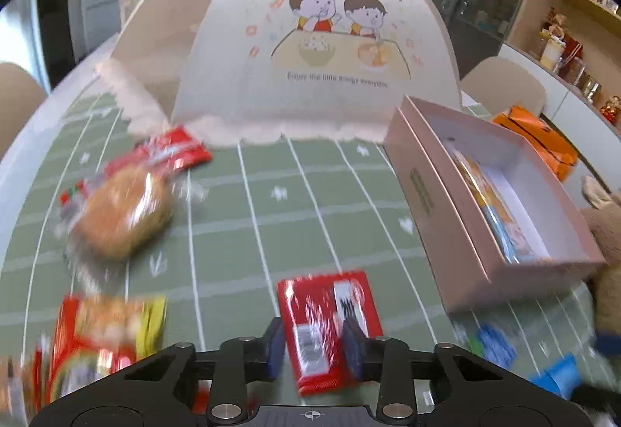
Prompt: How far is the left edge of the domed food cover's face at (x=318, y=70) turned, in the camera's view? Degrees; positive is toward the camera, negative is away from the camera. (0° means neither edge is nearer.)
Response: 18

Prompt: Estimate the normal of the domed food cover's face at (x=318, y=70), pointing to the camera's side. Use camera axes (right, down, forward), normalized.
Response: [0.27, 0.26, -0.93]

